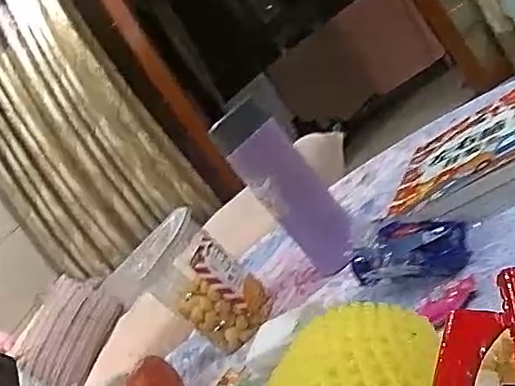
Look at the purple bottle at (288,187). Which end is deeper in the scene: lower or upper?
lower
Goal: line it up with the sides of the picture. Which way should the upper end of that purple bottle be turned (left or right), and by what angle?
turn it 37° right
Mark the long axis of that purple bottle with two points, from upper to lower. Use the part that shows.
(231,108) and (348,263)
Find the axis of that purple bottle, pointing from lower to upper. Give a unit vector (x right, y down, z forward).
[-0.63, -0.76, -0.14]
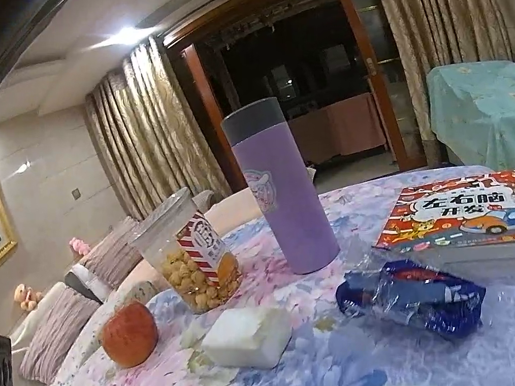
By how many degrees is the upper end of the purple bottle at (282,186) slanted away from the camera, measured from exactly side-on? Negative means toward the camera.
-8
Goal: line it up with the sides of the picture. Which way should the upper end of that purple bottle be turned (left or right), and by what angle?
turn it 24° right
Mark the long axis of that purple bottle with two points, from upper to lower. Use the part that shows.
(246,106) and (320,268)
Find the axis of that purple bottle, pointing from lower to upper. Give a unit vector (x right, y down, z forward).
[-0.45, -0.89, -0.10]
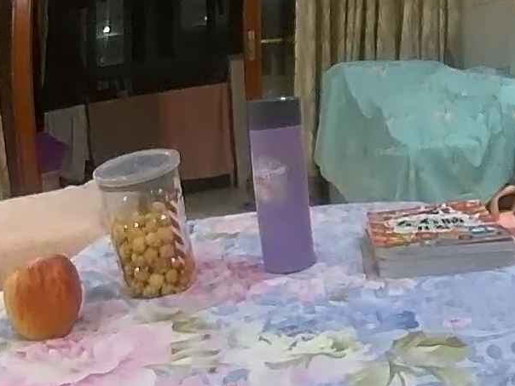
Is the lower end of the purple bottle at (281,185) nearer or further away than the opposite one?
further away
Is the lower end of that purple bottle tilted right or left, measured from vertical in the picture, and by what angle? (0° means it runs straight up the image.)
6° right
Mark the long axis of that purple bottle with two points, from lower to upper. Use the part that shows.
(292,273) and (274,97)
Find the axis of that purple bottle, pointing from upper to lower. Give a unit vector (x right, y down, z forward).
[0.12, 0.98, 0.15]
